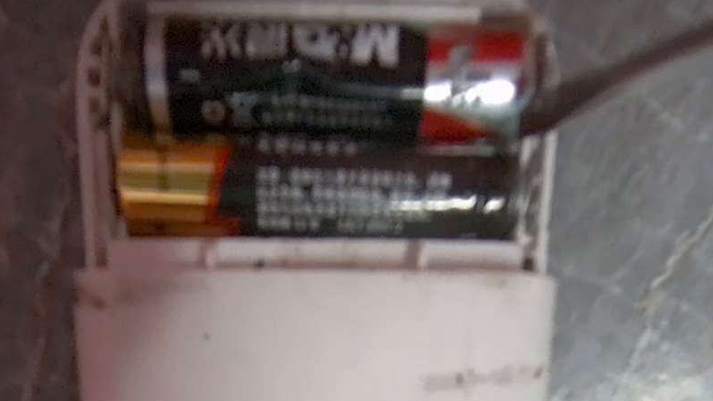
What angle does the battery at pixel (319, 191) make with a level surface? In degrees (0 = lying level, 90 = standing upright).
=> 2 deg
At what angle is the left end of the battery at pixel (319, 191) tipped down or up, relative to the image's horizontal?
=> 2 deg up
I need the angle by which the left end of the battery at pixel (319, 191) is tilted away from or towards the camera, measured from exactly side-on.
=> 2 deg towards the camera
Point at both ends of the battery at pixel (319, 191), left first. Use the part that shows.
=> (116, 182) and (521, 199)
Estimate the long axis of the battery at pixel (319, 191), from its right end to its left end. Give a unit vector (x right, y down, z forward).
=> [-0.99, -0.05, -0.09]
